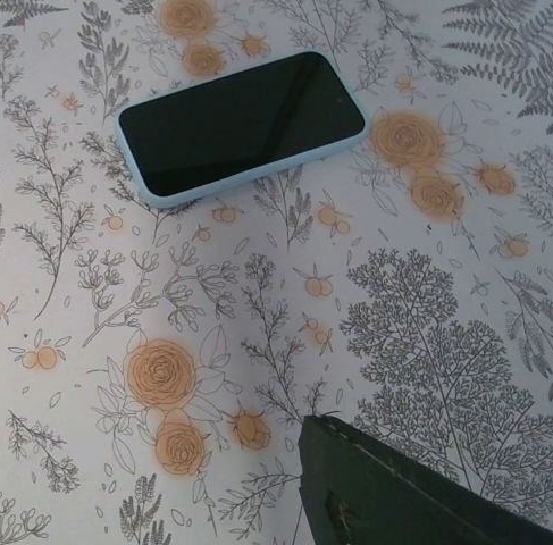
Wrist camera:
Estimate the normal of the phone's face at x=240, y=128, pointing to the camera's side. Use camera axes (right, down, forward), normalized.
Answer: (0.29, -0.33, -0.90)
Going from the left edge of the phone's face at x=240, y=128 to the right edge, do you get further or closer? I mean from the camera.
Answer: further
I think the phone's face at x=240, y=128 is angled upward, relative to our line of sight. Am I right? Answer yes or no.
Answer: yes
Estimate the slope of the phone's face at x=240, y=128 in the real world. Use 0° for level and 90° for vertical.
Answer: 0°
